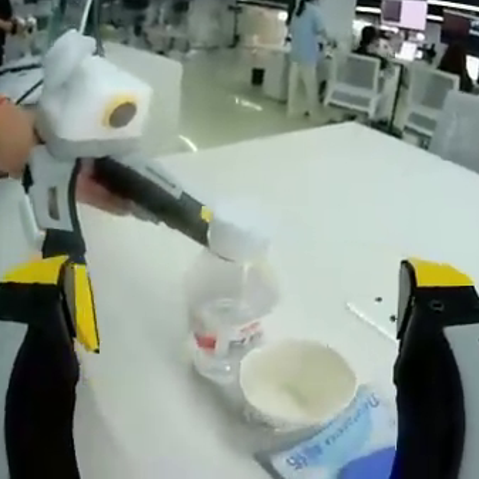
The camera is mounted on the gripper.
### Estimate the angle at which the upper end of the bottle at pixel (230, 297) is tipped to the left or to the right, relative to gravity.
0°

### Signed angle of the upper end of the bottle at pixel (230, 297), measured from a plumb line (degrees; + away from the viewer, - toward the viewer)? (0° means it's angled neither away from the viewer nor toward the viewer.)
11

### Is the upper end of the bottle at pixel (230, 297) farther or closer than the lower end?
Closer

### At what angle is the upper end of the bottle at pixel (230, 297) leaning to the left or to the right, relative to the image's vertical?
Right by 7°

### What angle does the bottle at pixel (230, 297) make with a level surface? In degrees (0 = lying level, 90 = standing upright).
79°

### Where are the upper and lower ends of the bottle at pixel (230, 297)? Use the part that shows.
(239, 208) and (219, 384)

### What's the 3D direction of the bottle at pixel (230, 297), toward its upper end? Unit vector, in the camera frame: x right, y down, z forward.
x=0.09, y=-0.87, z=-0.48

